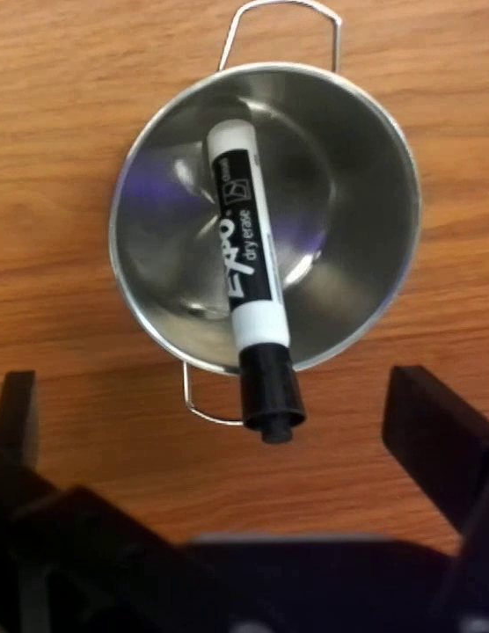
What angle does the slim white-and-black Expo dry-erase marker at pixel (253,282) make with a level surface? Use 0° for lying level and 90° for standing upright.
38°

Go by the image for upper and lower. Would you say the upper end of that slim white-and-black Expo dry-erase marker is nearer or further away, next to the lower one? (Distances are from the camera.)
Further away

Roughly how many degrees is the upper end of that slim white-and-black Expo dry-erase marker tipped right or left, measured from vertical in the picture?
Left by 9°

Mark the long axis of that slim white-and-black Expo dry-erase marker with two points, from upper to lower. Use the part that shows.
(227,119) and (279,444)

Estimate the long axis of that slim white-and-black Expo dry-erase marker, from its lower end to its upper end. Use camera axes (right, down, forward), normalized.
x=-0.13, y=-0.92, z=0.37

